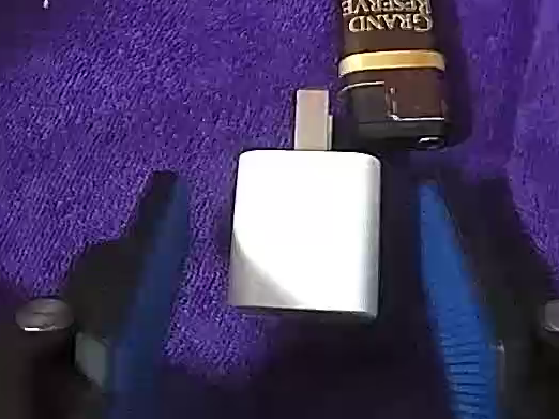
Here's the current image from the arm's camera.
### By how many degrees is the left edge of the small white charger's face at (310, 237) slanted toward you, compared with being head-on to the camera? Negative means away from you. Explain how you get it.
Normal (right, down, forward): [-0.16, -0.14, -0.98]
Result: -7

